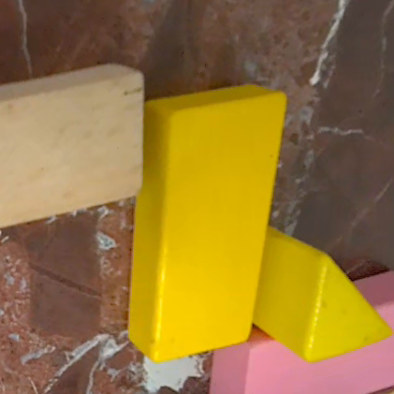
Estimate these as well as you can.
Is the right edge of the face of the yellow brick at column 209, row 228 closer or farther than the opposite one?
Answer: farther
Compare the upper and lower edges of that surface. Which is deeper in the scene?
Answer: lower
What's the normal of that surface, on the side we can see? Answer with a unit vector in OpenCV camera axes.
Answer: (0.55, 0.31, -0.78)
